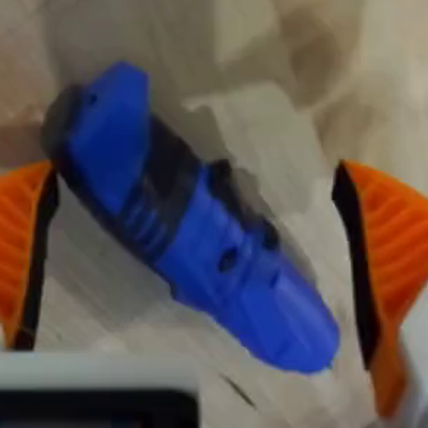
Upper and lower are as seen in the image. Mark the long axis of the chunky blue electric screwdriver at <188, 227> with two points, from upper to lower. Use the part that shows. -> <62, 92> and <324, 371>
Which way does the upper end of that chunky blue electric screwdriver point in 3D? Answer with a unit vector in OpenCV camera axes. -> [-0.49, -0.56, -0.67]
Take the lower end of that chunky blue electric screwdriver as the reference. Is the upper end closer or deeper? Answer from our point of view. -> closer
